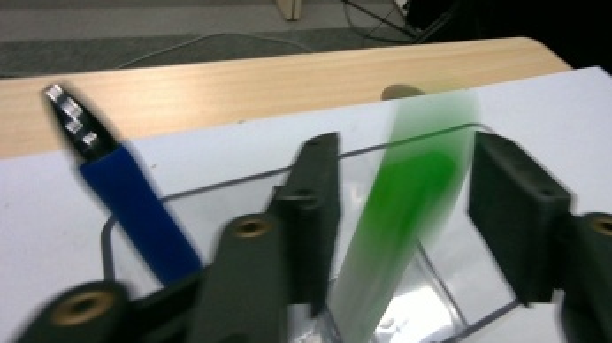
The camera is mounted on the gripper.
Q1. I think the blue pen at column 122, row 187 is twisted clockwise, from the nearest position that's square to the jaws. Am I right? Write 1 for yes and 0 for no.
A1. 0

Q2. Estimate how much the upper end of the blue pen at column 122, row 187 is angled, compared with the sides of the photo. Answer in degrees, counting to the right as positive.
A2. -34

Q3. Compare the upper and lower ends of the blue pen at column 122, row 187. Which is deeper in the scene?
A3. lower

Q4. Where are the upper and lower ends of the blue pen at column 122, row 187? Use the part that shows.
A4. column 52, row 84 and column 185, row 279

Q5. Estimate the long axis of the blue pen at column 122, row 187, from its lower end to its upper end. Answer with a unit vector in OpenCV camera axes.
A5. x=-0.31, y=-0.81, z=-0.50

